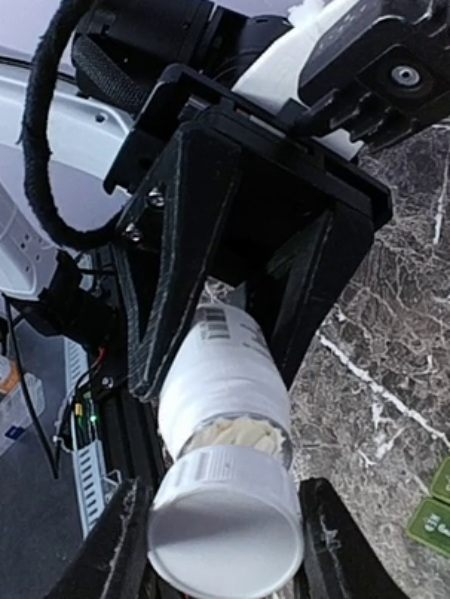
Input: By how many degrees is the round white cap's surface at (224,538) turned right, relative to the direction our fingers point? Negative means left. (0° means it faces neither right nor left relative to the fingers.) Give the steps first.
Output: Normal (right, down, forward): [-0.12, 0.27, -0.96]
Fingers: [0.00, -0.53, 0.85]
Result: -7
